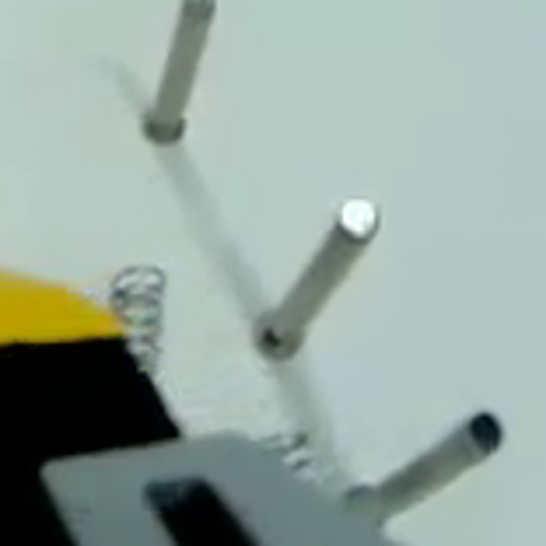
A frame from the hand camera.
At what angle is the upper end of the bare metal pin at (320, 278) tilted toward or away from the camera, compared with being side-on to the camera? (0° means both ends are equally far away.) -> 49° toward the camera
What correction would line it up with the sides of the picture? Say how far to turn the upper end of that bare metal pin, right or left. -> turn it 35° left
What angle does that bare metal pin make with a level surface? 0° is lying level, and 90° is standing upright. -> 89°
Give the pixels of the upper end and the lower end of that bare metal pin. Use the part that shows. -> (370, 202) and (265, 352)
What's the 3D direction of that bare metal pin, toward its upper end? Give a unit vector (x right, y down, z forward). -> [0.34, -0.56, -0.76]
